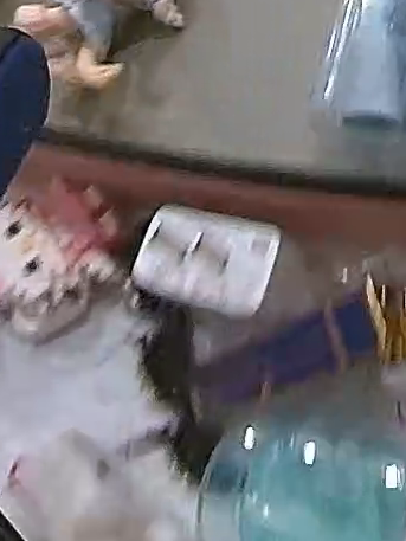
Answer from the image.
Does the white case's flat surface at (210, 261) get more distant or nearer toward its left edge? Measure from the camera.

more distant

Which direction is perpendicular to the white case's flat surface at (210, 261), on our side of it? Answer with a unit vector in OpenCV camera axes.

(-0.46, -0.18, -0.87)

